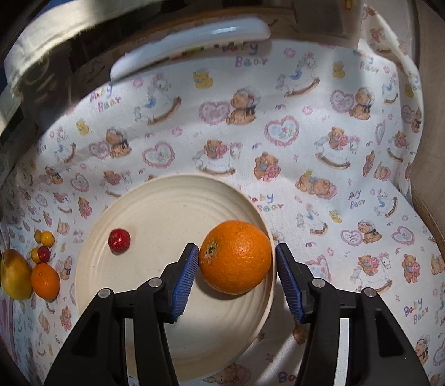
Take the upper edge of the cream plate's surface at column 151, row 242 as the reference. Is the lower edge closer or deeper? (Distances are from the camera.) Closer.
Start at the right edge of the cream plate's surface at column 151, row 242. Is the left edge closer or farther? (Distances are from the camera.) Farther.
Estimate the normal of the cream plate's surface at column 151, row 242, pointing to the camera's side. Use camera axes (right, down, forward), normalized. [-0.17, -0.62, -0.77]
